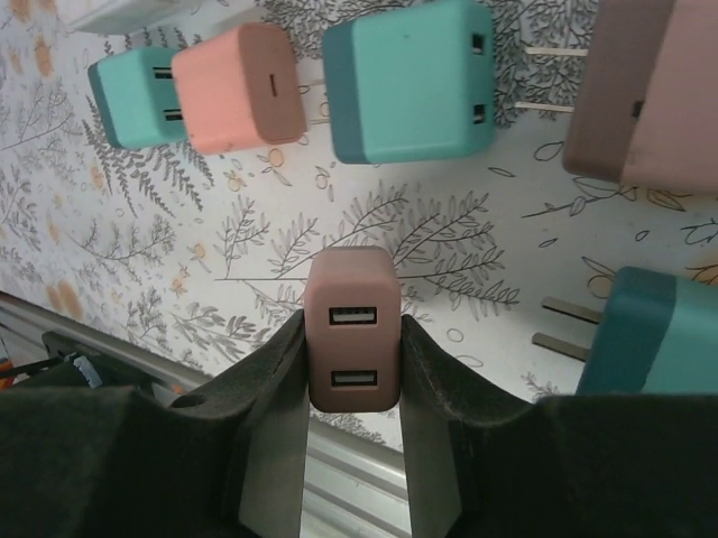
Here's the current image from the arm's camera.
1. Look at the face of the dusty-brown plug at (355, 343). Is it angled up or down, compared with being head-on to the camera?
down
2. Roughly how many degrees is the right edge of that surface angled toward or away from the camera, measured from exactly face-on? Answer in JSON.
{"direction": "none", "degrees": 0}
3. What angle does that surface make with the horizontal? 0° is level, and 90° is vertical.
37°
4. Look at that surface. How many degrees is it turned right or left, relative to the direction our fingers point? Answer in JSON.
{"direction": "right", "degrees": 1}
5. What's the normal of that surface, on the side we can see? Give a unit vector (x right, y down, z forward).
x=0.00, y=0.21, z=-0.98
